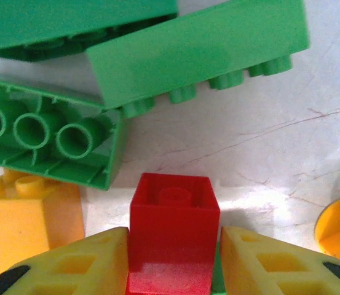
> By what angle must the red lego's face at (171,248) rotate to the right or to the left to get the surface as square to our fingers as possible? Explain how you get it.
Normal (right, down, forward): [-0.04, 0.24, -0.97]
Fingers: [0.01, -0.44, 0.90]
Result: Turn it 2° right.
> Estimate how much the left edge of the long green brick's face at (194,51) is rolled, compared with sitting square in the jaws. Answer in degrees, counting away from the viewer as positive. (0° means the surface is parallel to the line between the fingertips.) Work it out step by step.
Normal (right, down, forward): [-0.03, 0.26, -0.97]
Line between the fingertips: [1.00, -0.01, -0.01]
Result: 1
